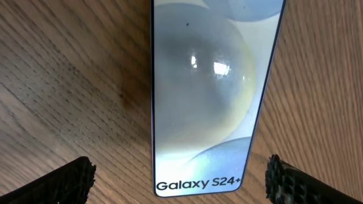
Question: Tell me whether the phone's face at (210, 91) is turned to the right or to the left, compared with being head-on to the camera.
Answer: right

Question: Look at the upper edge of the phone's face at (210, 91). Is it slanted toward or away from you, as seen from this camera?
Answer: toward

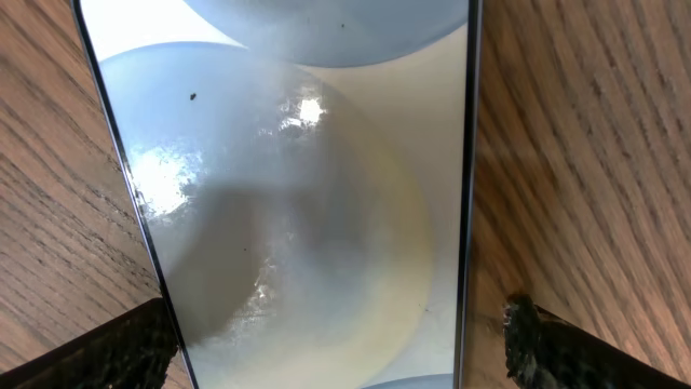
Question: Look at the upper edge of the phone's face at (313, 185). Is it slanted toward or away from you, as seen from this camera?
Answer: toward

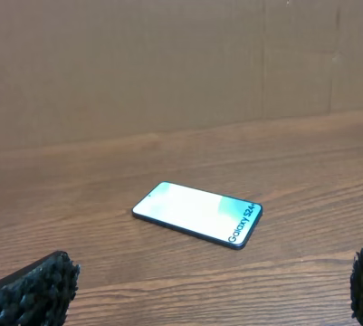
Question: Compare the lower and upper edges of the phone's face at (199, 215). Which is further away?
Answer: upper

